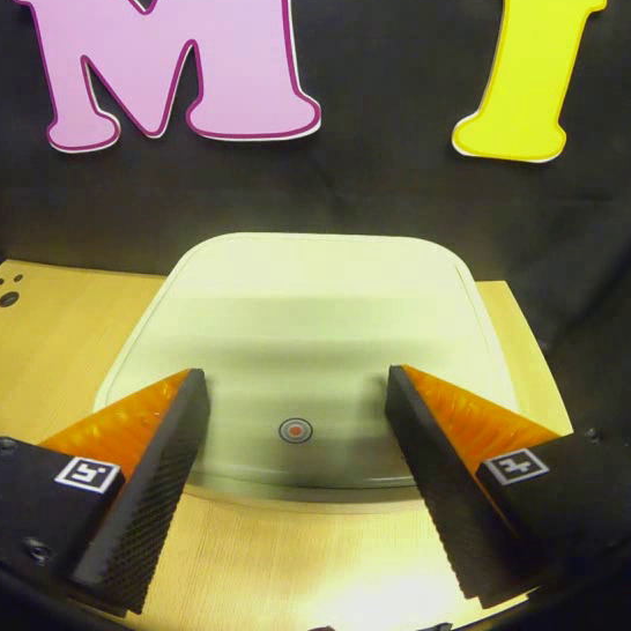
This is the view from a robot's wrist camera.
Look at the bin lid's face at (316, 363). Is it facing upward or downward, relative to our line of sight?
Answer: up
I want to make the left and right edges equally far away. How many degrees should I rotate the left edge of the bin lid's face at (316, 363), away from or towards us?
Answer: turn it away from us by 1°
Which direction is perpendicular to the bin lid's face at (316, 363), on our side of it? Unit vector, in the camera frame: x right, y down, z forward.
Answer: [0.01, -0.64, -0.77]
